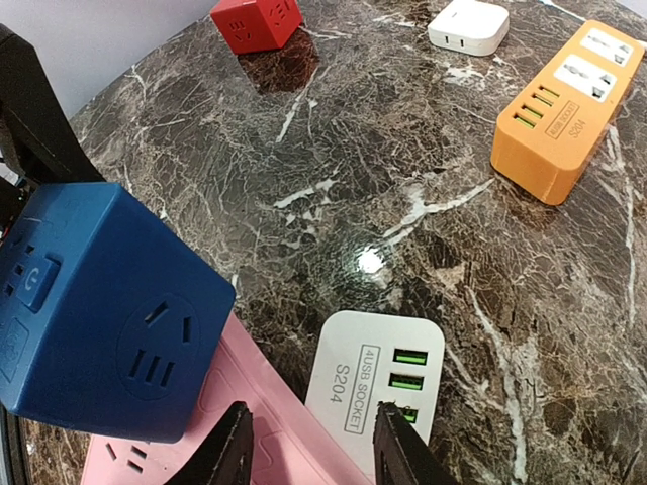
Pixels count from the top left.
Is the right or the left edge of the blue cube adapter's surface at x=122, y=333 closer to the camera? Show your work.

Normal (right, down, forward): (0.92, 0.13, -0.36)
Result: Left.

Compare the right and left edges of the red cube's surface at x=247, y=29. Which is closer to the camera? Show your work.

Normal (right, down, forward): (-0.30, 0.89, -0.34)
Result: Right.

